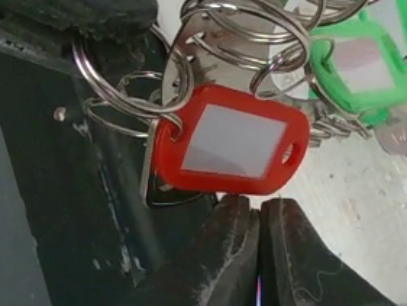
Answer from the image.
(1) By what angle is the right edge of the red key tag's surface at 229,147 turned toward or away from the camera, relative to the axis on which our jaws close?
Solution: away from the camera by 31°
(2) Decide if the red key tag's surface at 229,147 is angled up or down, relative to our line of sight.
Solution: down
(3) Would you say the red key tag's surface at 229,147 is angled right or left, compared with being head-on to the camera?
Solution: right
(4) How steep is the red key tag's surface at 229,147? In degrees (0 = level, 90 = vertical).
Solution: 72°
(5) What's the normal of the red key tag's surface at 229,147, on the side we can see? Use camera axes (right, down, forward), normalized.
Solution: (0.45, 0.55, -0.70)
